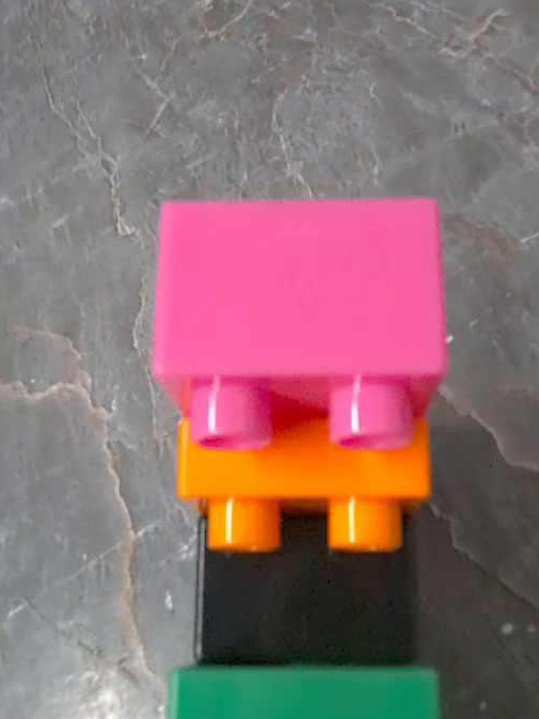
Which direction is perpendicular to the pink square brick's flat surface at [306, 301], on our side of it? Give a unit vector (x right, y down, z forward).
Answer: (-0.11, -0.35, -0.93)
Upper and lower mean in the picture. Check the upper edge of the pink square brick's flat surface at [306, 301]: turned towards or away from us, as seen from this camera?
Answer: away
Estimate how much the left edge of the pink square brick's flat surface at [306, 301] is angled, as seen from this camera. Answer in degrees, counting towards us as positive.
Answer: -4
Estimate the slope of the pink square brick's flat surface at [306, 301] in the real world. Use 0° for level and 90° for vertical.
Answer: 14°
